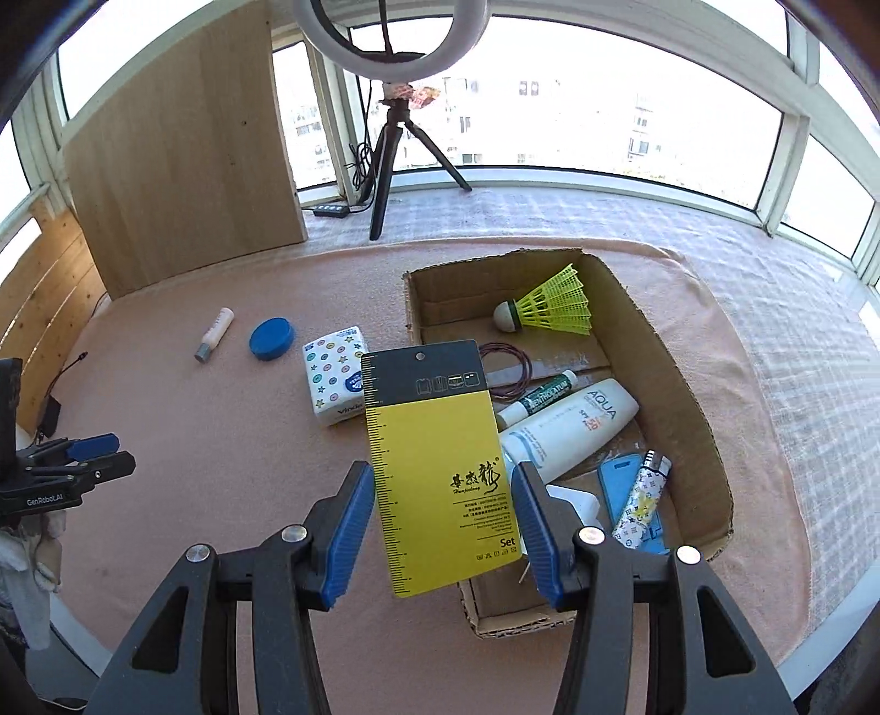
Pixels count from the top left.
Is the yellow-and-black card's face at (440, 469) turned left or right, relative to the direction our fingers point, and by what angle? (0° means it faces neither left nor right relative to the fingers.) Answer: 1° right
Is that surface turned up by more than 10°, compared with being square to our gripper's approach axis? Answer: Yes
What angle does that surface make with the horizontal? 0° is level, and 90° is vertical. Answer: 17°
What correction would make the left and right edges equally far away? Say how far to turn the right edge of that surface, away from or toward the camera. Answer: Turn it 1° toward the camera
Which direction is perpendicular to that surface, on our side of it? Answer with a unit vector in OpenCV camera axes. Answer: (0.02, -0.39, -0.92)
